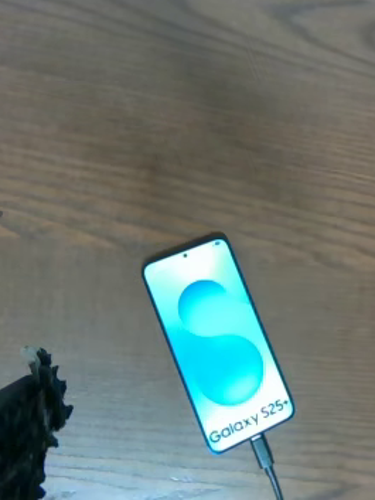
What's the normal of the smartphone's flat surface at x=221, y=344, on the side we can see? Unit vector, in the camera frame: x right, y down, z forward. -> [0.07, -0.17, -0.98]
